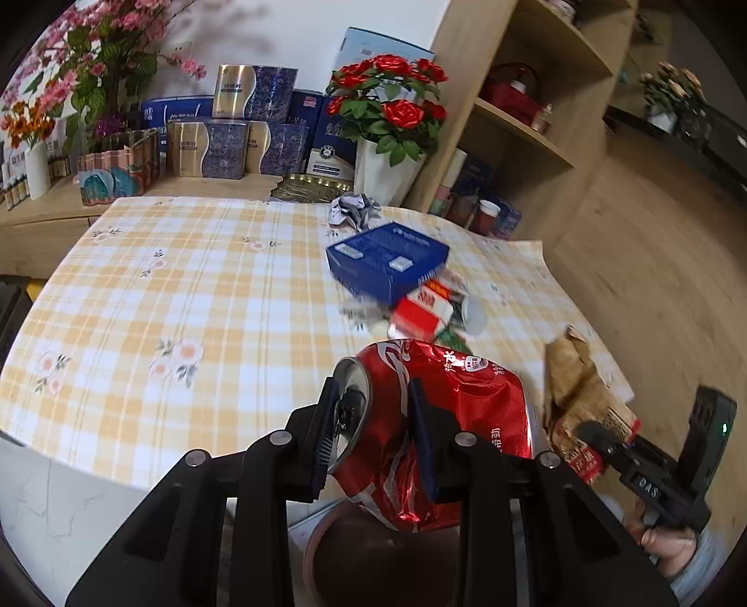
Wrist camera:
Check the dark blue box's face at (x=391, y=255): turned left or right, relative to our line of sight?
right

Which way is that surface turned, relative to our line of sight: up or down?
up

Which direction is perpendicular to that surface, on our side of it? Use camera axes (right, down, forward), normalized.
(0.12, -0.75, -0.65)

